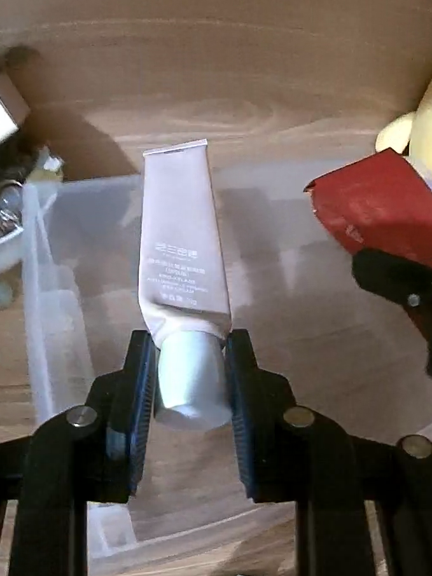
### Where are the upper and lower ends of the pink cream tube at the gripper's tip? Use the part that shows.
(171, 142) and (197, 430)

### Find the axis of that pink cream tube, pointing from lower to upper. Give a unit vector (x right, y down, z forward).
(-0.13, -0.74, 0.66)

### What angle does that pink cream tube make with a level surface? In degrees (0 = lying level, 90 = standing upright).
5 deg

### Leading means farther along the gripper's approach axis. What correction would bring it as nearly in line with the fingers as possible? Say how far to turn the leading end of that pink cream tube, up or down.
turn it down by 26 deg

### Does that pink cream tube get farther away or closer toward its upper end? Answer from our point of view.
farther away

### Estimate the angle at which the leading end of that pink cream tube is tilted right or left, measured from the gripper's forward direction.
left by 5 deg

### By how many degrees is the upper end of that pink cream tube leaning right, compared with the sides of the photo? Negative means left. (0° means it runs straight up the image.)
-5

